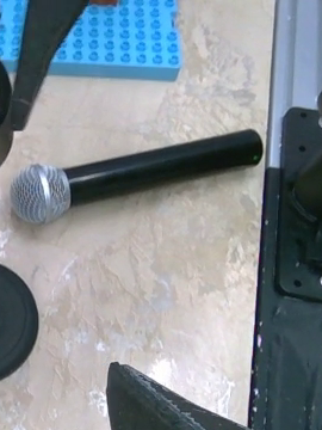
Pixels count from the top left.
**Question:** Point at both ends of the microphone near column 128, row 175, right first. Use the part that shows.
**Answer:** column 262, row 143 and column 11, row 203

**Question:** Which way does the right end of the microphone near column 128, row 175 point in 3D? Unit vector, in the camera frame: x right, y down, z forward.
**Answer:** (0.83, -0.21, 0.52)

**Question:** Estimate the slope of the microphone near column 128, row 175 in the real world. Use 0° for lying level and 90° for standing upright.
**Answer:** 6°

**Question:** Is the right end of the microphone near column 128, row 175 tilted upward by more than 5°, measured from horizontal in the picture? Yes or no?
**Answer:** yes

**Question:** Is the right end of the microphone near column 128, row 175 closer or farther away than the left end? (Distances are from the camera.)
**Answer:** farther away

